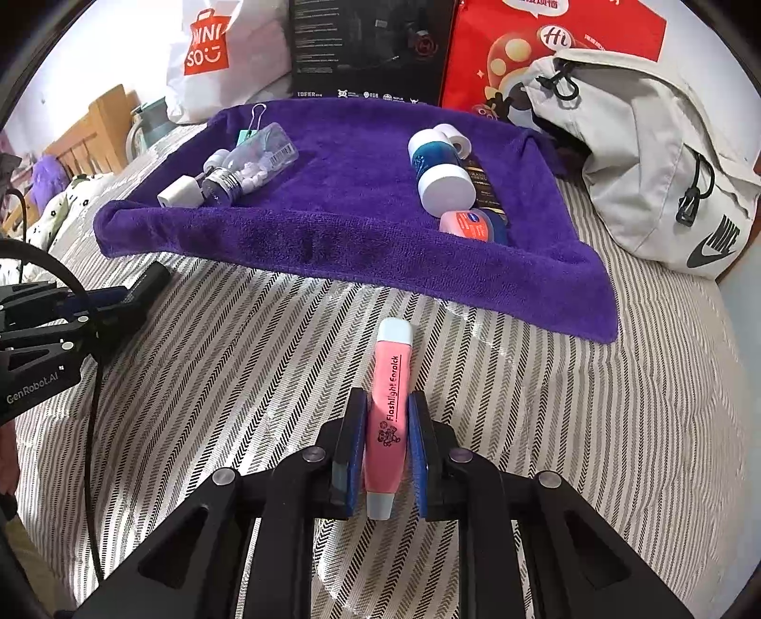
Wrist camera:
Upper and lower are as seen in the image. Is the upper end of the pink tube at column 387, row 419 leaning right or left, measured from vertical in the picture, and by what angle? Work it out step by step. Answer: Ends: upper column 394, row 317; lower column 380, row 520
Result: 4° right.
